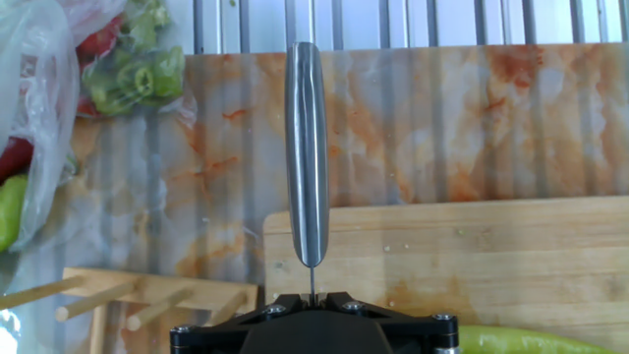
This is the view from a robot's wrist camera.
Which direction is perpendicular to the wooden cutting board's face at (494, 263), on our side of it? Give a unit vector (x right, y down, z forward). [-0.05, -0.09, -0.99]
